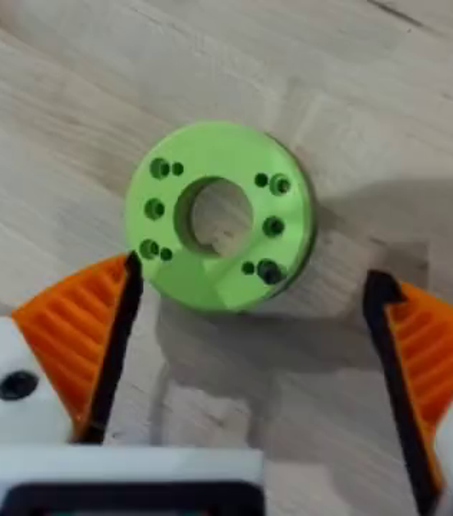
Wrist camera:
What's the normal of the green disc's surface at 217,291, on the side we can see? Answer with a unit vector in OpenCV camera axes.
(-0.26, 0.06, -0.96)
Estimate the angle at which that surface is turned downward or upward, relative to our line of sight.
Downward by 7°
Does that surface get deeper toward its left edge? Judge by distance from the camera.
Yes
